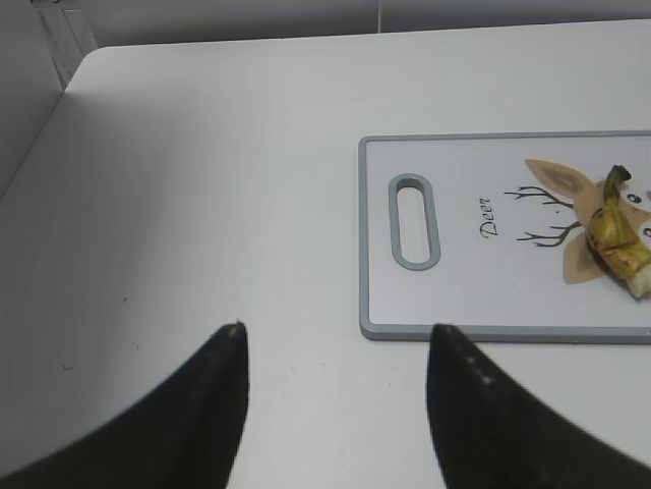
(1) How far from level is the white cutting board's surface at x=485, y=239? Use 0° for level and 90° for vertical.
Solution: 1 degree
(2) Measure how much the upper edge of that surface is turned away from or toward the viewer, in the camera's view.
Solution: Away from the viewer by 39 degrees
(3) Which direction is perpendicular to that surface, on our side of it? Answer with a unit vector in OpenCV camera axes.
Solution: x=-0.07, y=-0.61, z=-0.79
